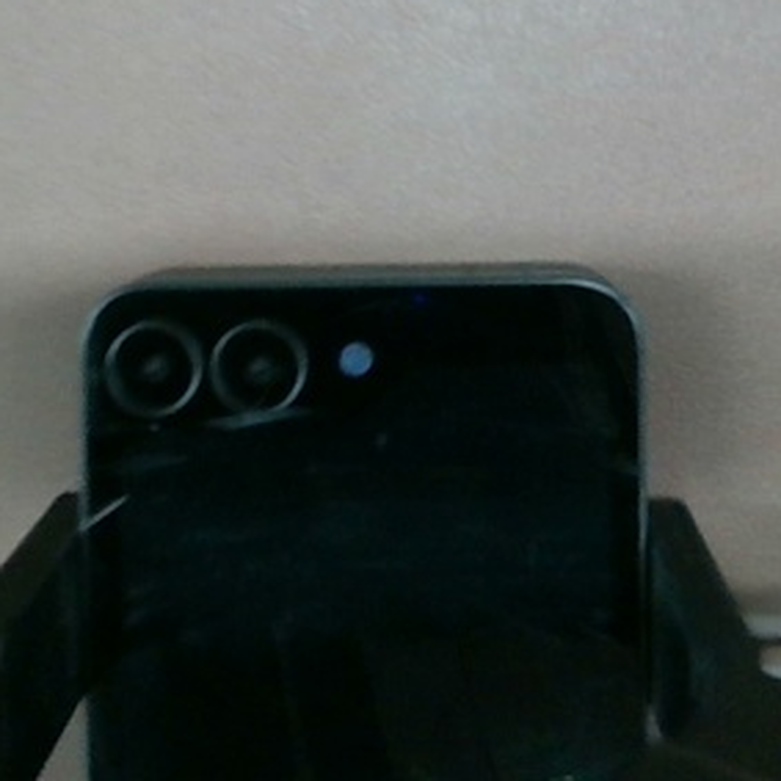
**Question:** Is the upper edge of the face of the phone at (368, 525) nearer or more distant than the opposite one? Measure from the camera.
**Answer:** Nearer

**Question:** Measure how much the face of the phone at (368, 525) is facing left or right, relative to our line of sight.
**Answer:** 4 degrees left

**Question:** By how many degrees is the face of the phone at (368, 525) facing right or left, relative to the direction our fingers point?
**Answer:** 0 degrees

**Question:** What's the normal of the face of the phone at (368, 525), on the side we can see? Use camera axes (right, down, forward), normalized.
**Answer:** [-0.05, 0.20, -0.98]

